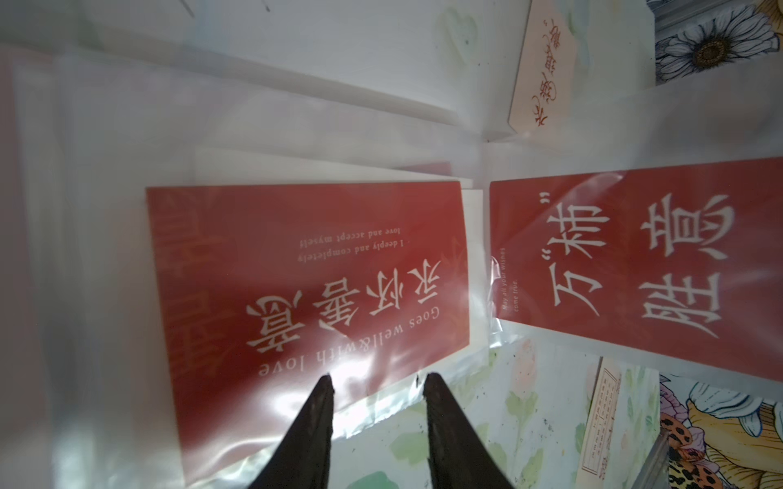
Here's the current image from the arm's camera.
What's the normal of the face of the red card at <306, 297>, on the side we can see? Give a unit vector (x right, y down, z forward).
x=0.56, y=0.05, z=-0.83
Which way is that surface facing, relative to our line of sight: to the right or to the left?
To the right
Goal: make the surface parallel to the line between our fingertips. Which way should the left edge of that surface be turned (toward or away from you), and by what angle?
Turn it 33 degrees away from me
